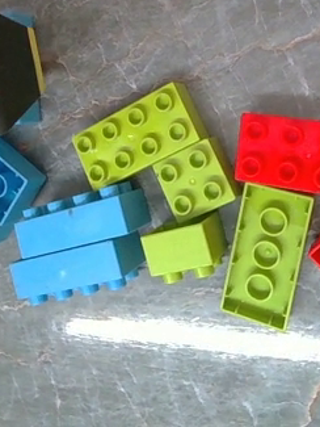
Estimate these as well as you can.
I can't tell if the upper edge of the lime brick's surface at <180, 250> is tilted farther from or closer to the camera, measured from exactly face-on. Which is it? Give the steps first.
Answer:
Normal (right, down, forward): x=-0.36, y=0.19, z=-0.91
Result: Closer
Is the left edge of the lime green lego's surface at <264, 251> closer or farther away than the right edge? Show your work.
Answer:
Normal (right, down, forward): x=-0.38, y=0.19, z=-0.91
Result: Farther away
